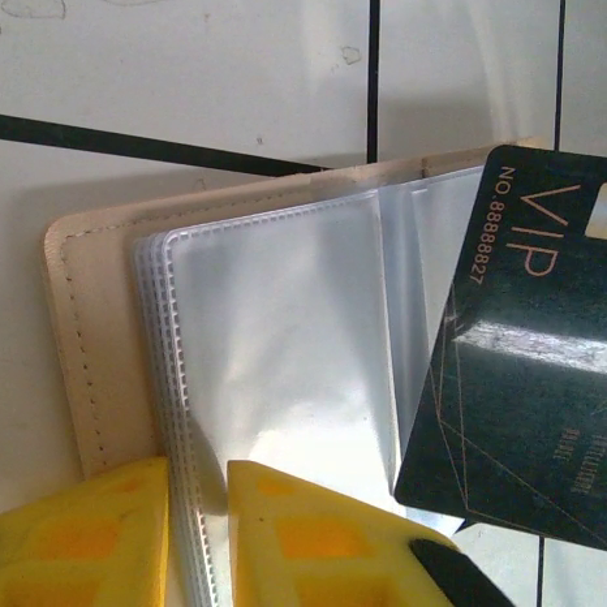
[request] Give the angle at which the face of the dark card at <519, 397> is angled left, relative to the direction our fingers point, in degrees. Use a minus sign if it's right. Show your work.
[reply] Normal (right, down, forward): x=-0.15, y=0.17, z=-0.97
Fingers: x=-0.19, y=-0.45, z=0.87
Result: 22
